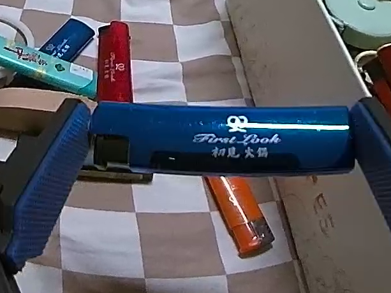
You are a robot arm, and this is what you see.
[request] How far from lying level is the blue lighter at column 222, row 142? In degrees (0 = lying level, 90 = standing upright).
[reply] 14 degrees
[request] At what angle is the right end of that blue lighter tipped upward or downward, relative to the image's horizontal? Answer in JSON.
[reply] {"direction": "down", "degrees": 2}
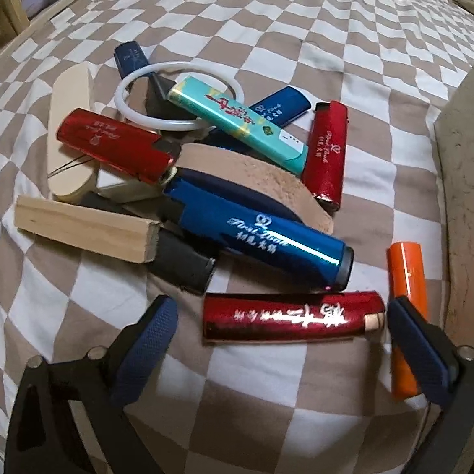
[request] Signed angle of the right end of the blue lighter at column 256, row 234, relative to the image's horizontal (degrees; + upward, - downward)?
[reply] -23
